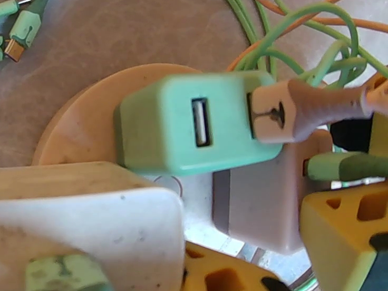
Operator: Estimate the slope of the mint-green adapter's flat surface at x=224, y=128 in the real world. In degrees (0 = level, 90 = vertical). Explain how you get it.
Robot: Normal (right, down, forward): (0.43, 0.01, -0.90)
Up: (0.48, 0.04, -0.88)
Result: 4 degrees
